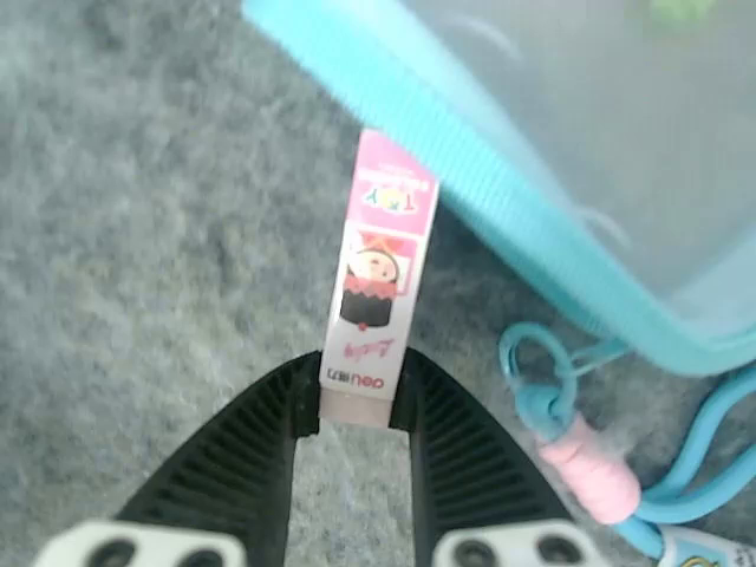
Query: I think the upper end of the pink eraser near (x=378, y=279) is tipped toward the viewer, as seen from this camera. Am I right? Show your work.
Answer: Ends: upper (x=405, y=136); lower (x=350, y=423)
Axis, lower to upper (right, down, forward): x=0.18, y=-0.94, z=-0.30
Result: Yes.
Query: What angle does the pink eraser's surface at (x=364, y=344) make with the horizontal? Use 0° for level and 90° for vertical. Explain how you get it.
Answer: Normal (right, down, forward): x=-0.12, y=0.36, z=-0.93
Up: x=-0.05, y=0.27, z=-0.96
Result: 7°.
